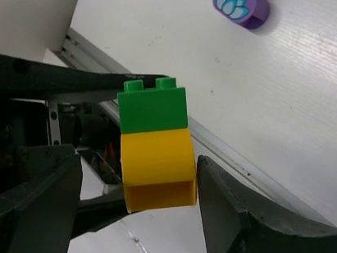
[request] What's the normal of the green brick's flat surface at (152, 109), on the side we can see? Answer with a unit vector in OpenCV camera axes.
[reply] (0.08, 0.06, -1.00)
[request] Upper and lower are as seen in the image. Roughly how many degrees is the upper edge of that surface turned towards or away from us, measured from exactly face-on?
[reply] Towards by 1 degree.
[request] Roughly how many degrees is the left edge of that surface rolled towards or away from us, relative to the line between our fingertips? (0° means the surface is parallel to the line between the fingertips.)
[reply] Towards by 2 degrees.
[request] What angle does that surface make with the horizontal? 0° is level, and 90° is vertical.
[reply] 48 degrees.
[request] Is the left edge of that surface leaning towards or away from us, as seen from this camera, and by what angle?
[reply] Towards by 2 degrees.
